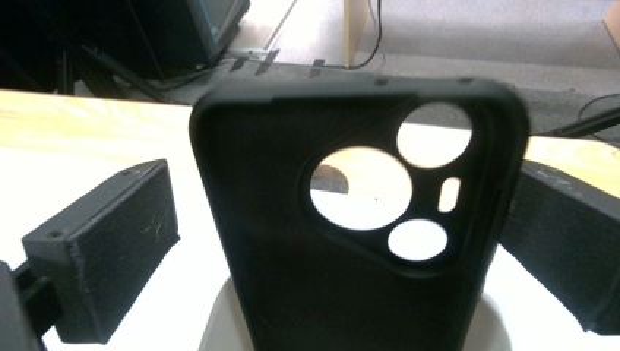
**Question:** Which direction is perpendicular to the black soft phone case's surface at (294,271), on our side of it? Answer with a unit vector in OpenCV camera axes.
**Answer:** x=-0.06, y=0.48, z=-0.87

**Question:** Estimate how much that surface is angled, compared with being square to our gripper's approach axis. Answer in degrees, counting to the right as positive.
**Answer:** -4

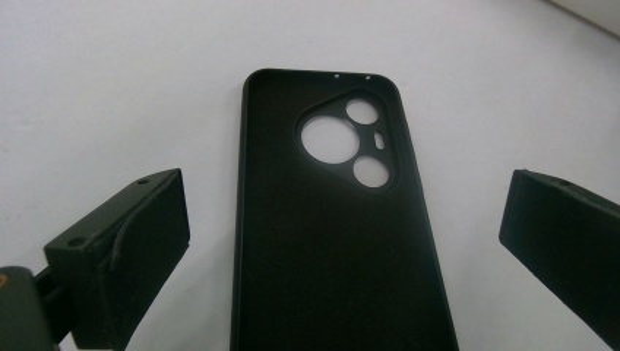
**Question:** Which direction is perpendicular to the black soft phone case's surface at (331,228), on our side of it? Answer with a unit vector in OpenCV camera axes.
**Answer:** x=0.14, y=-0.47, z=-0.87

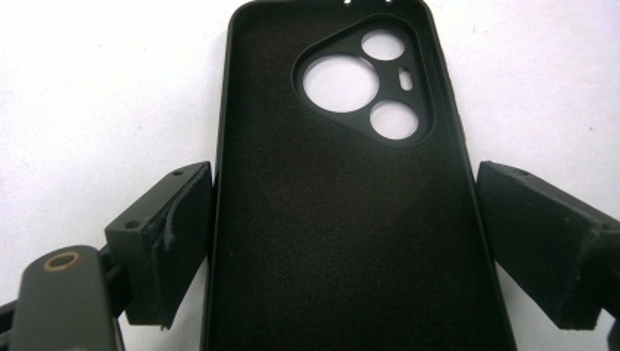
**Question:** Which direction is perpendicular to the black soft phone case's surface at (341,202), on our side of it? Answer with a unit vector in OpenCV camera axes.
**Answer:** x=-0.02, y=-0.42, z=-0.91

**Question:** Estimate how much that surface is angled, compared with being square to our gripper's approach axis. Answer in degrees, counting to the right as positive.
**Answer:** -1

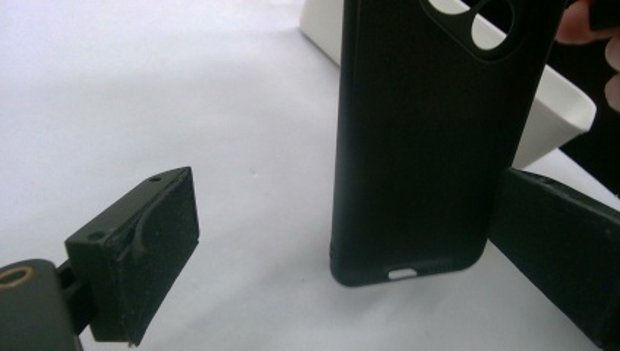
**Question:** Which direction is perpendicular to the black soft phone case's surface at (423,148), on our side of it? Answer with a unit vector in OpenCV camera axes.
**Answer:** x=0.12, y=0.42, z=-0.90

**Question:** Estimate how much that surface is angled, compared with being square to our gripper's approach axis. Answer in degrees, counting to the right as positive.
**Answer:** 7

